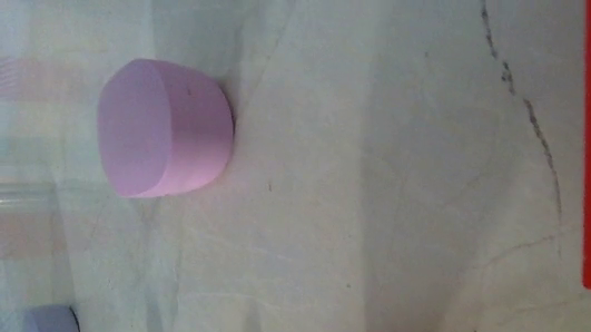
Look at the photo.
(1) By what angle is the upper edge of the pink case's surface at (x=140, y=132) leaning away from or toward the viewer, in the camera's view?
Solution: Toward the viewer by 1°.
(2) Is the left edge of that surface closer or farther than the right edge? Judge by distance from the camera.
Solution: Farther.
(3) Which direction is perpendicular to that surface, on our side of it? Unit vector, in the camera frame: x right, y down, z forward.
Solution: (-0.73, 0.01, -0.68)
